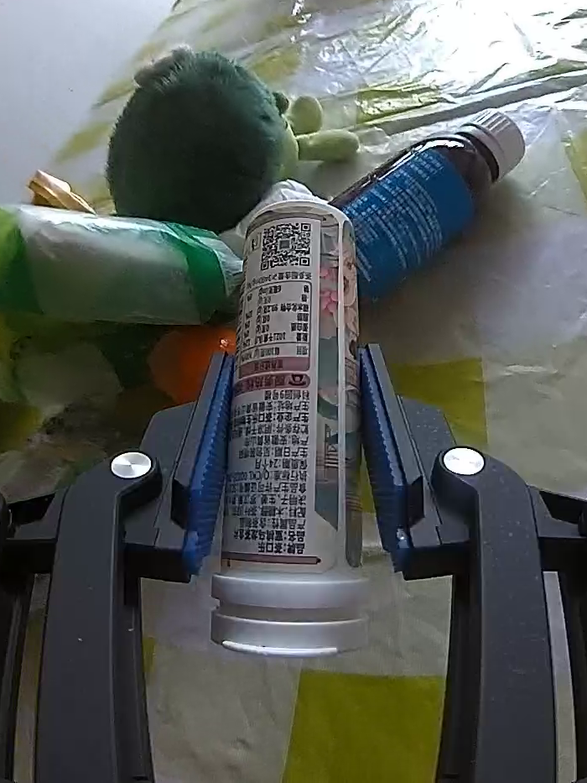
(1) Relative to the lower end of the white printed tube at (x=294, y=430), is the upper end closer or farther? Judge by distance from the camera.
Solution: farther
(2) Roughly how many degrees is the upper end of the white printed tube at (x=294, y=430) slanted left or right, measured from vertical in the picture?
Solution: right by 2°
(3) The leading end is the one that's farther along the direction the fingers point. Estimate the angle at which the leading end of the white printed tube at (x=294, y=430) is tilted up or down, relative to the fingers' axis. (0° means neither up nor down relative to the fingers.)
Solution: up by 40°
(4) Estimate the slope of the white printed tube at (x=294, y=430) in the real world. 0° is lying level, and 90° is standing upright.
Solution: 9°
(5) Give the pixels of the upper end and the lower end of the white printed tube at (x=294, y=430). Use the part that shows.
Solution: (x=300, y=197) and (x=287, y=658)
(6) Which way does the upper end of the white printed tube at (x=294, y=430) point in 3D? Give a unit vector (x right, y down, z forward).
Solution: x=0.03, y=-0.95, z=0.33
